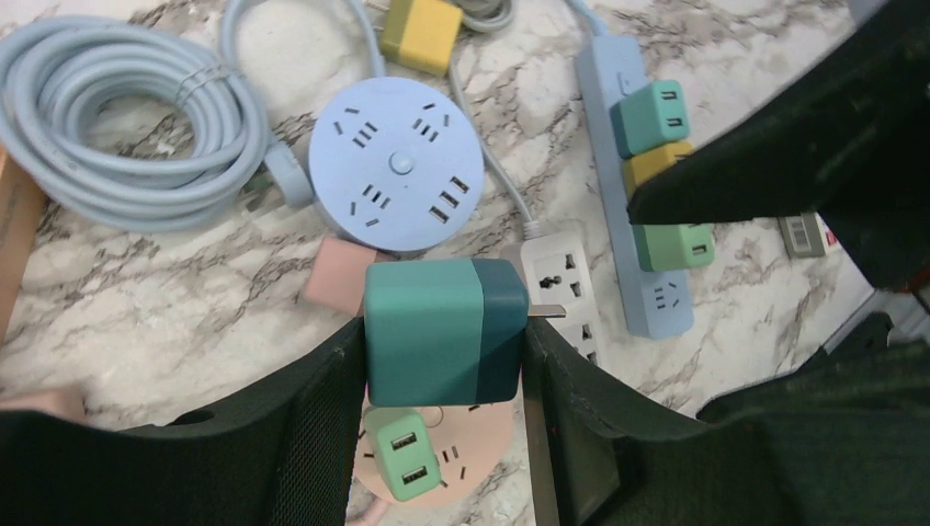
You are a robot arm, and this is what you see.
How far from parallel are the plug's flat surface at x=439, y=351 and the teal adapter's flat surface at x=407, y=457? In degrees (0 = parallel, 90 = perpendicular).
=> 29°
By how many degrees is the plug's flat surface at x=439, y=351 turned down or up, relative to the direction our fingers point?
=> 26° up
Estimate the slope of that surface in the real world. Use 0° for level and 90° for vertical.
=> 30°
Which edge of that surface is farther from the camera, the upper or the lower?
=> lower
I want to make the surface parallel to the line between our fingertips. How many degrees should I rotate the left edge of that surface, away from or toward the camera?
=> turn it 7° away from the camera
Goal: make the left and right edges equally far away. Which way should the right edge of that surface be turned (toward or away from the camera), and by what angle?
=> turn it 6° toward the camera
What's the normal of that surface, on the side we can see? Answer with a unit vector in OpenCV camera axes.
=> (0.13, 0.39, -0.91)
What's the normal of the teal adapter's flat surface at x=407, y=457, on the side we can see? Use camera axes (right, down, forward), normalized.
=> (0.31, -0.07, -0.95)
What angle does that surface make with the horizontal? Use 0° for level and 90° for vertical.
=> 2°
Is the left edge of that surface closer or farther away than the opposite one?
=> closer
